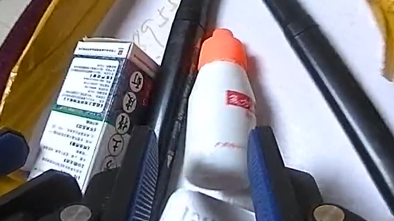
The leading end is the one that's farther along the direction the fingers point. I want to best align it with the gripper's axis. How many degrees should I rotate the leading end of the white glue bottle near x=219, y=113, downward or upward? turn it downward by 31 deg
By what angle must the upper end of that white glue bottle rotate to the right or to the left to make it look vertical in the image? turn it to the left by 2 deg
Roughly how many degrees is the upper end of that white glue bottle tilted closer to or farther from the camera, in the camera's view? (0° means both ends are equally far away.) farther from the camera by 35 deg
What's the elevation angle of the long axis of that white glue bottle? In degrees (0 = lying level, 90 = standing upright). 14 deg
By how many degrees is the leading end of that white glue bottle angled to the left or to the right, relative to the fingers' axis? to the right by 4 deg
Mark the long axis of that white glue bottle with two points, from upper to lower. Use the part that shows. x=222, y=29 and x=215, y=196
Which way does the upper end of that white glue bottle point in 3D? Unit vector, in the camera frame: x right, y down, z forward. x=0.07, y=-0.83, z=0.56
